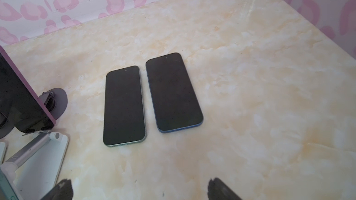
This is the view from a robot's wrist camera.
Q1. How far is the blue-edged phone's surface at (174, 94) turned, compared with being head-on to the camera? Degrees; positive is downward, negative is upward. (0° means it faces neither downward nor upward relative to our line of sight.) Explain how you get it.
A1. Normal (right, down, forward): (0.00, -0.52, -0.86)
Result: -33

